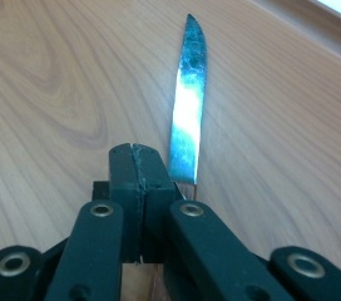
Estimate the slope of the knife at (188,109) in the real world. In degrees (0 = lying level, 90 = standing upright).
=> 0 degrees.
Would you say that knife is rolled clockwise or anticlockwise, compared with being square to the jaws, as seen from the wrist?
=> Clockwise.
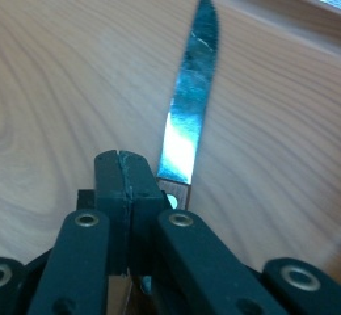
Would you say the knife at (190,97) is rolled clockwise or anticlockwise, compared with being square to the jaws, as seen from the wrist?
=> Clockwise.
